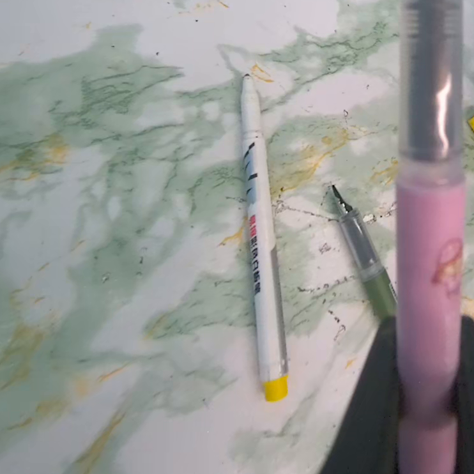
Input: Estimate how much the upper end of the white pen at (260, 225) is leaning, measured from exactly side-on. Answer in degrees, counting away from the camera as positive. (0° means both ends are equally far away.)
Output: 4
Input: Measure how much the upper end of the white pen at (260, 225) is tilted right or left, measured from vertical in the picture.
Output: Left by 5 deg
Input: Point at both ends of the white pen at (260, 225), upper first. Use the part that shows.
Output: (247, 74) and (275, 401)
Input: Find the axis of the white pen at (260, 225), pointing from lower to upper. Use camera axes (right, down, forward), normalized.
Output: (-0.13, -0.99, 0.05)
